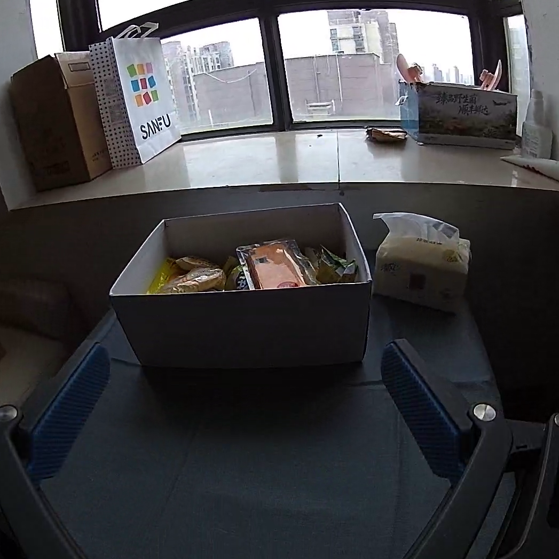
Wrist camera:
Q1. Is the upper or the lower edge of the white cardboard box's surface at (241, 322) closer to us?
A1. Upper.

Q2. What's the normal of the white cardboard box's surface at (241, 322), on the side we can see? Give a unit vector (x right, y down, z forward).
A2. (-0.01, 0.57, -0.82)

